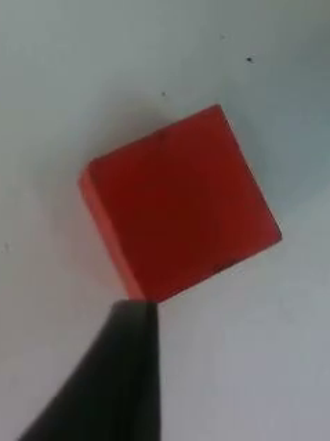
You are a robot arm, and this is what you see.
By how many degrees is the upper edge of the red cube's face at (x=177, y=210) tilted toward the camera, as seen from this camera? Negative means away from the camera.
-7
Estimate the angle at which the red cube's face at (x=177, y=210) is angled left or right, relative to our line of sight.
Right by 7 deg
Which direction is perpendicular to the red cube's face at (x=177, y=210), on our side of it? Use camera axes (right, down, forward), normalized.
(0.11, -0.11, -0.99)
